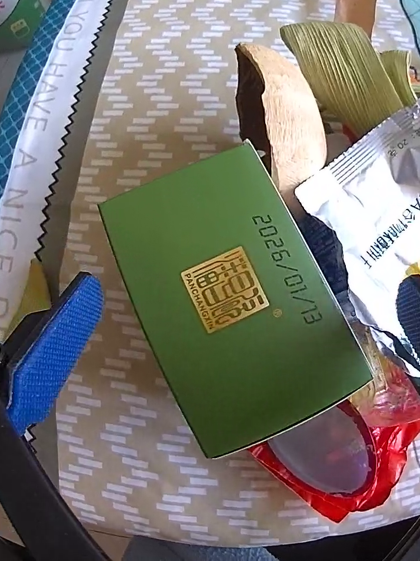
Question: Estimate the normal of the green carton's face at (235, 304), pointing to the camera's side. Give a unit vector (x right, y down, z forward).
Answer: [-0.06, -0.13, -0.99]

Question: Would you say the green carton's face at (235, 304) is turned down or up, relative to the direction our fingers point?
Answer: up

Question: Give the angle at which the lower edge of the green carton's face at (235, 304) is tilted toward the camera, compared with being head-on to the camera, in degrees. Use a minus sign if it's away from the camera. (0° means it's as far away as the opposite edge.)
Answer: 4

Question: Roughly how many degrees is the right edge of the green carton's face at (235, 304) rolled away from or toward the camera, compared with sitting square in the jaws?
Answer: away by 1°

